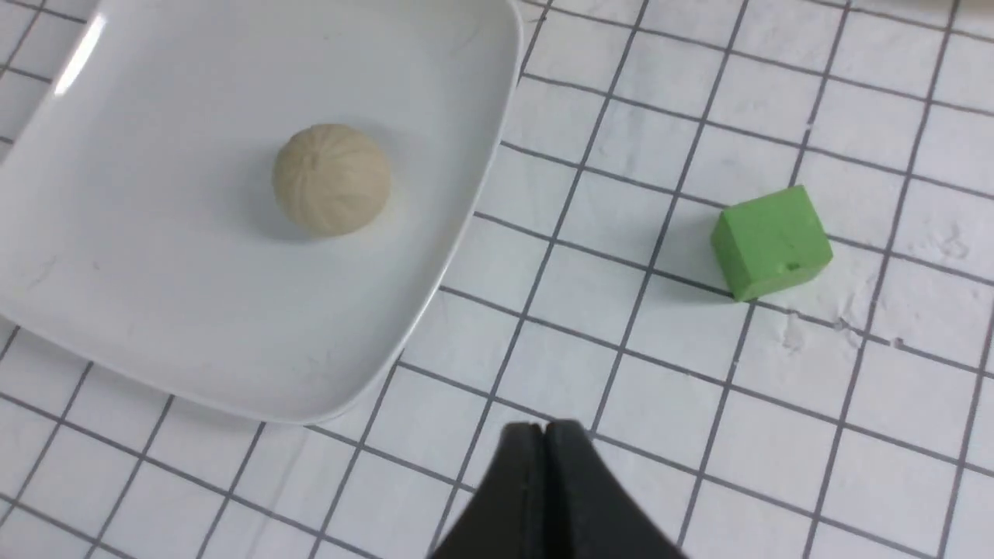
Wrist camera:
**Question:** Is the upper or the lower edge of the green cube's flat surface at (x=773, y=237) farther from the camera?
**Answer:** the upper edge

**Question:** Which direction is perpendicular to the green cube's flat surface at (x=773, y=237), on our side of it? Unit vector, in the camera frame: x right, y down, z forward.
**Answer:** (-0.16, -0.28, -0.95)

